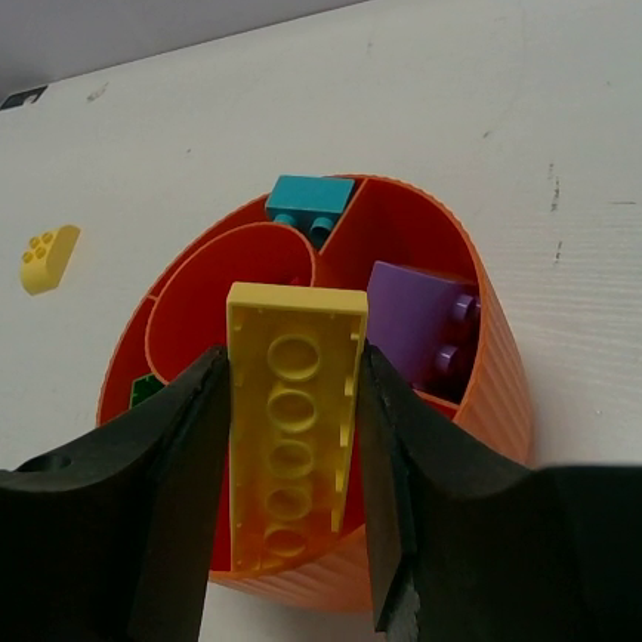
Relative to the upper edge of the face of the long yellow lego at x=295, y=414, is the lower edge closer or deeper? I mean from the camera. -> Deeper.
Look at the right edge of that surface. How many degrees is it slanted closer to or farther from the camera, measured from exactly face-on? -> 3° closer.
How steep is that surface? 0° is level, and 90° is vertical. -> 67°.
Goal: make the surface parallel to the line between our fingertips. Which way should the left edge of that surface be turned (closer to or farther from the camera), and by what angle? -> 0°.
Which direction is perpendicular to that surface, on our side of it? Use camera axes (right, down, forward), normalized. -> [0.00, 0.49, -0.87]
